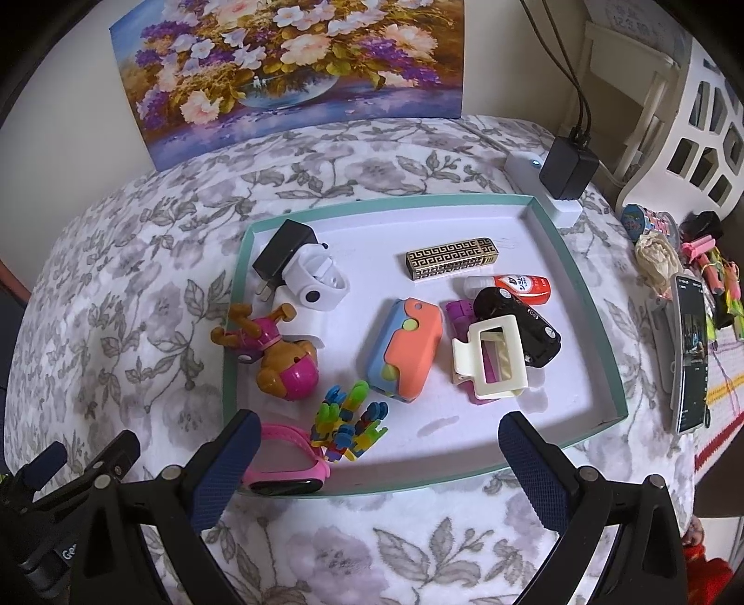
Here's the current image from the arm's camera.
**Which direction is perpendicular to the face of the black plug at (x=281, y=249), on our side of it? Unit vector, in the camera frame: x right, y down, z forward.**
[-0.12, -0.40, -0.91]

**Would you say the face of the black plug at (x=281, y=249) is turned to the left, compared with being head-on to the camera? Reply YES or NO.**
YES

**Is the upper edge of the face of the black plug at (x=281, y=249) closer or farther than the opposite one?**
farther

